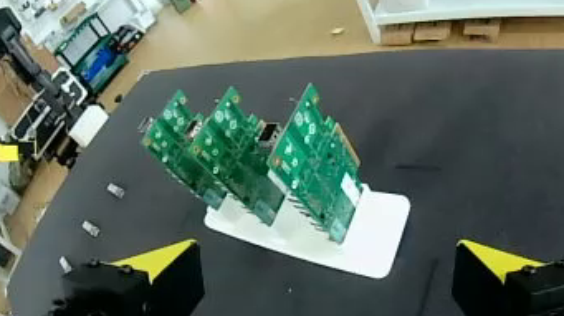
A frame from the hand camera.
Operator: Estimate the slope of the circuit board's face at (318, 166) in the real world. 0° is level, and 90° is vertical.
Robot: 89°
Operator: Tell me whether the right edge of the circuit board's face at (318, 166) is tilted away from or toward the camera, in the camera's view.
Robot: away from the camera
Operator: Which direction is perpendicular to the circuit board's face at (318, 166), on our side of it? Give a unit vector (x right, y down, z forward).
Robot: x=0.78, y=0.10, z=-0.62
